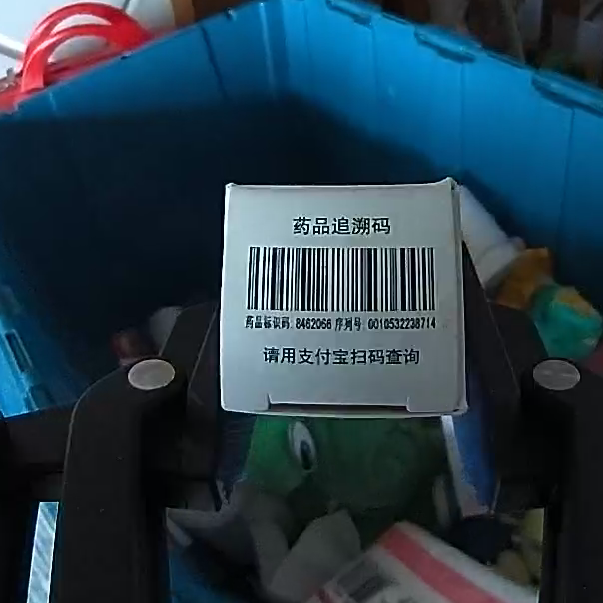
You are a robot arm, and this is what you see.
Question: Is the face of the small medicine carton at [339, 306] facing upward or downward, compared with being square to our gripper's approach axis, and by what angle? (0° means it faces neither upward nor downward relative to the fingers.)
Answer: Up by 39 degrees

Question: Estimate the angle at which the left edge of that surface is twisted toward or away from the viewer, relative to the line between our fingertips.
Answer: Away by 1 degree

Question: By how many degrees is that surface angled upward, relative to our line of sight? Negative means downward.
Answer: 4

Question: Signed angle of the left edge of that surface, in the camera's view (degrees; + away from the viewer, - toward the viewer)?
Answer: 1

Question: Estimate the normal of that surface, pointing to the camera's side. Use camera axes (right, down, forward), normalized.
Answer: x=-0.09, y=-0.08, z=-0.99

